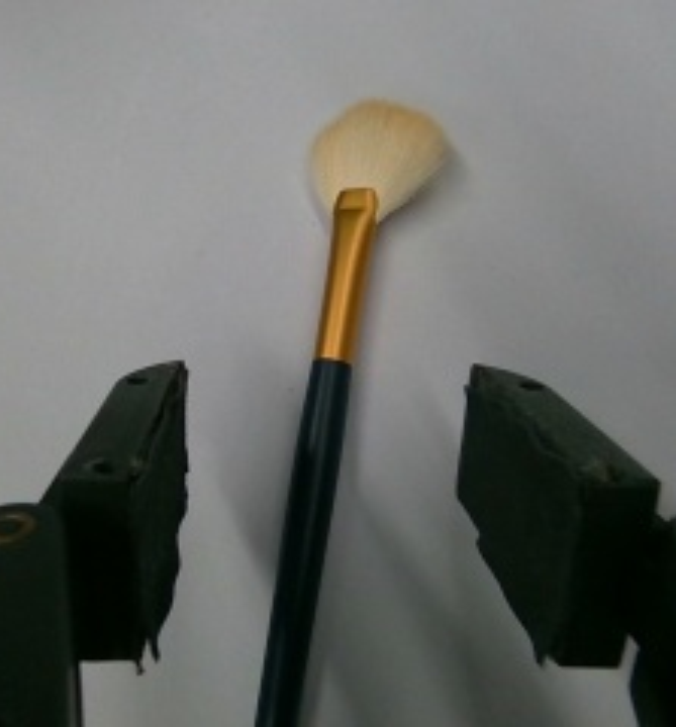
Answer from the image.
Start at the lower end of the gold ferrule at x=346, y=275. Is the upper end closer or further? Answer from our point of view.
Further
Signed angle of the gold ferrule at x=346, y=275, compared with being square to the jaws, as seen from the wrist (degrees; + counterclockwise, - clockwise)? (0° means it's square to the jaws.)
-11
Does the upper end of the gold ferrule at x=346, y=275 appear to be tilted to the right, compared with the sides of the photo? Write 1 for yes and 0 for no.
1
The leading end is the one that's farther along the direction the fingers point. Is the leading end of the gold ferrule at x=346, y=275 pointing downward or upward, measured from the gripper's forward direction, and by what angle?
59° up
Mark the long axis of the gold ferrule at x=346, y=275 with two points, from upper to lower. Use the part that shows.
x=359, y=187 and x=333, y=360
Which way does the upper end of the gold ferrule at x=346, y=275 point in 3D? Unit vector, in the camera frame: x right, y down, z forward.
(0.14, -0.96, 0.26)
